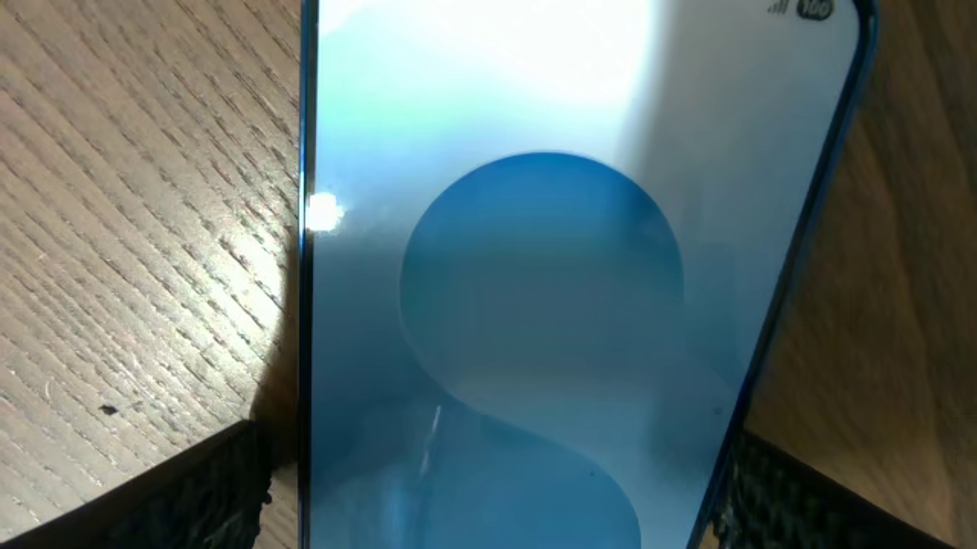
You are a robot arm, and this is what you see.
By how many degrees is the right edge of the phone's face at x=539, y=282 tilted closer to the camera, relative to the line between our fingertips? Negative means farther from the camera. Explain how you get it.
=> Normal (right, down, forward): (-0.01, 0.31, -0.95)
Line between the fingertips: (1.00, 0.01, -0.01)
Result: 0
